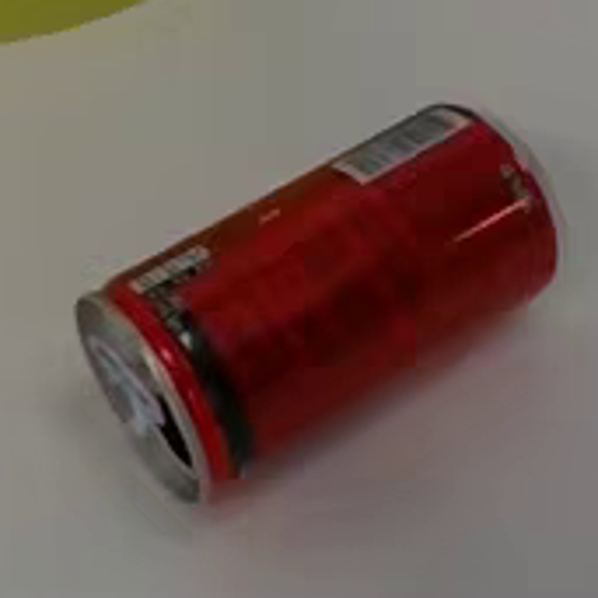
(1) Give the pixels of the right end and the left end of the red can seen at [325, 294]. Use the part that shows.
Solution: [532, 163] and [121, 422]
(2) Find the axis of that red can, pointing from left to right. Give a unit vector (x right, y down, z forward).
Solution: x=0.78, y=-0.49, z=0.38
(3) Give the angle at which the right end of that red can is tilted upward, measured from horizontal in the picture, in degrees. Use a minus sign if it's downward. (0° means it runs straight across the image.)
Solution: 32
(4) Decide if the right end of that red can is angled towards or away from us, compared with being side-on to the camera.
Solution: away from us
